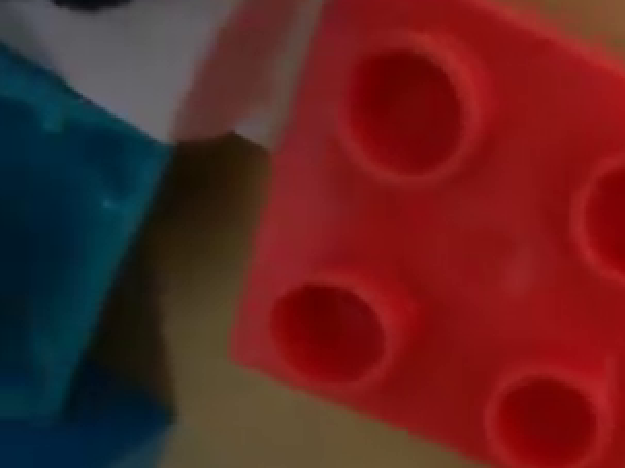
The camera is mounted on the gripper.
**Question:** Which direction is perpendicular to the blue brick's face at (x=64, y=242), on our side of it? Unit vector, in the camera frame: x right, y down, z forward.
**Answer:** [-0.20, 0.37, -0.91]

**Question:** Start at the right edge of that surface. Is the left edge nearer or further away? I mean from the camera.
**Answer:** Further away.

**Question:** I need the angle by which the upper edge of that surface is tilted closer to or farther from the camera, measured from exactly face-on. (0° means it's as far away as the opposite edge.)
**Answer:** Closer by 25 deg.

